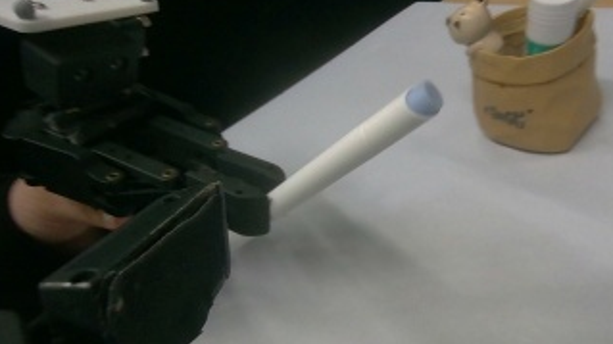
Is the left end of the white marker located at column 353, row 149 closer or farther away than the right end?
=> farther away
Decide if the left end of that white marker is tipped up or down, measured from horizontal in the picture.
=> down
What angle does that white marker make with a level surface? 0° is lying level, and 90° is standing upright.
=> 23 degrees
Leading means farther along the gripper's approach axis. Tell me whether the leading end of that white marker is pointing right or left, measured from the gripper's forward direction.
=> left
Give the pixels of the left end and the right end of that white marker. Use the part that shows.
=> column 267, row 210 and column 437, row 90
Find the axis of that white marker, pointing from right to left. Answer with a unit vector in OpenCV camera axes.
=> x=-0.58, y=0.43, z=0.69
